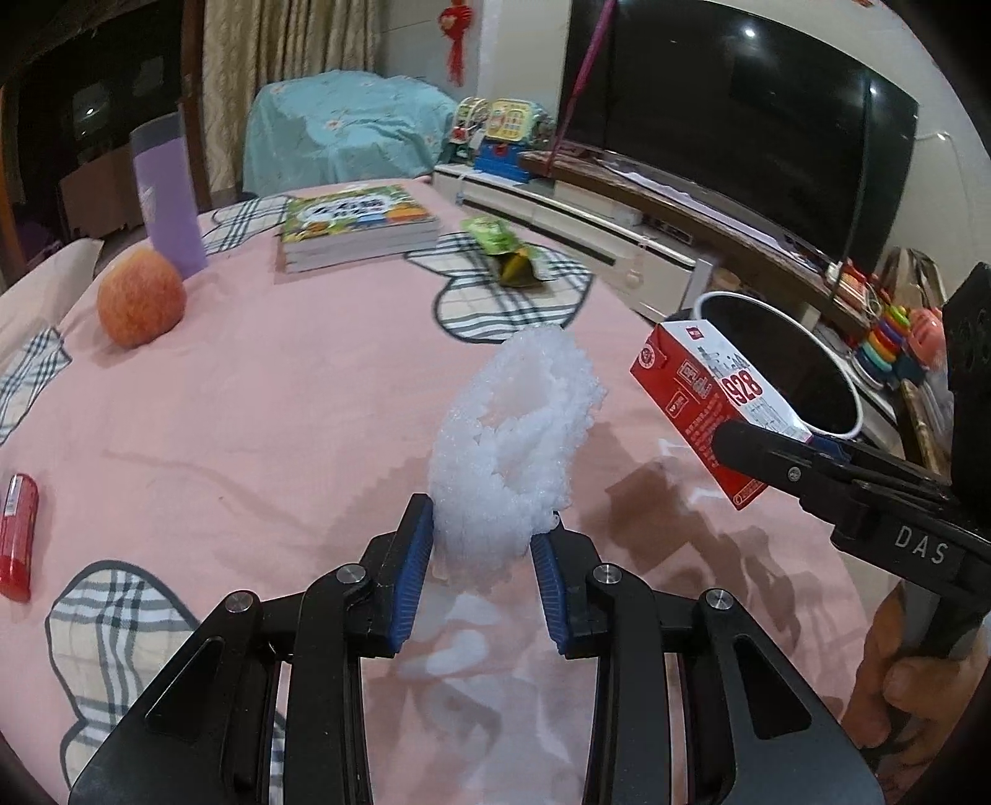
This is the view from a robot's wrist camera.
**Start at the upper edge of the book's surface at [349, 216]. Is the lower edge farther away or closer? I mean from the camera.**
Closer.

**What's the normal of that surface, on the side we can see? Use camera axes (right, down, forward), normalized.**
x=0.13, y=-0.70, z=-0.71

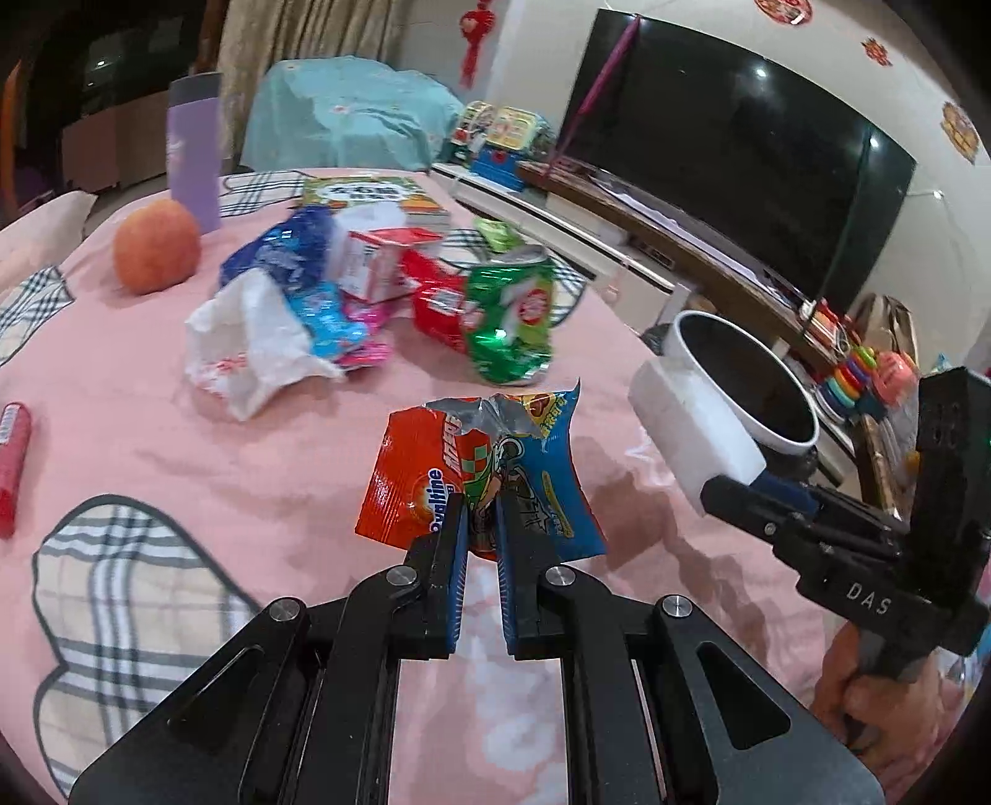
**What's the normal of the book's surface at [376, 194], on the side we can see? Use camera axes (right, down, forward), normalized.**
x=0.27, y=-0.68, z=-0.68

